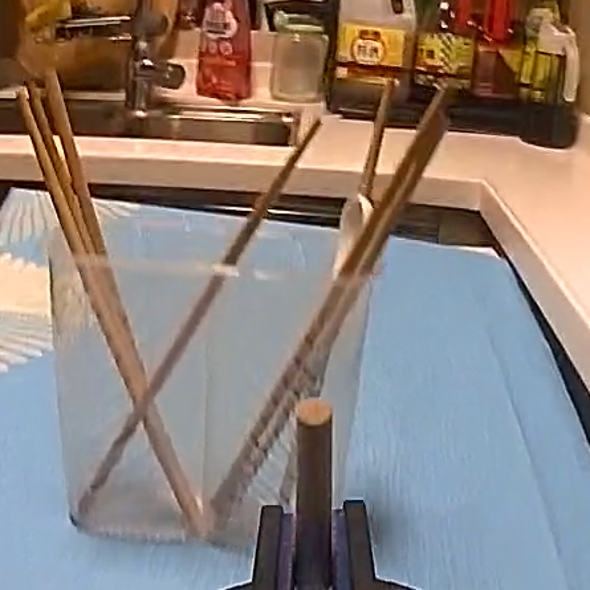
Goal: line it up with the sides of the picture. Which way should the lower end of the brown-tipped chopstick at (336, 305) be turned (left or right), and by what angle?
turn it right by 29 degrees
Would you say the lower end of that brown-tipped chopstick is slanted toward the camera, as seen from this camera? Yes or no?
no
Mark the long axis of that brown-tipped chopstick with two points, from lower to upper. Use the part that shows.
(214, 521) and (456, 89)
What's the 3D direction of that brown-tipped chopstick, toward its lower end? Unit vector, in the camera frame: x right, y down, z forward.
(-0.43, 0.81, 0.39)
